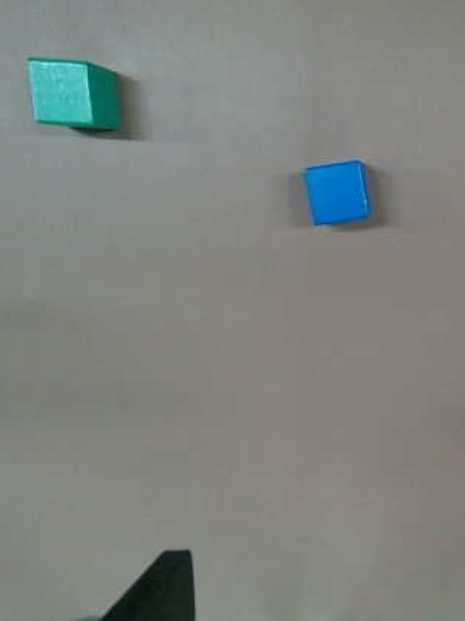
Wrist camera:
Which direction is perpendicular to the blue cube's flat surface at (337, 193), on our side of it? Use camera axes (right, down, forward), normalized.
[-0.31, 0.20, -0.93]
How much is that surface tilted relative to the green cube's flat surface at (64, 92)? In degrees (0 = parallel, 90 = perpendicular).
2°
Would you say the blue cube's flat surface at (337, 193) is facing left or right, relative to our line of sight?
left
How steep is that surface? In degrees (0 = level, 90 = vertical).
3°
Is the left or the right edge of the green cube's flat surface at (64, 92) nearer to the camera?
right
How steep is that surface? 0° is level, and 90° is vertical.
1°
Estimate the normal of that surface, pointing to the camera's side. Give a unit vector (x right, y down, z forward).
[-0.28, 0.22, -0.93]
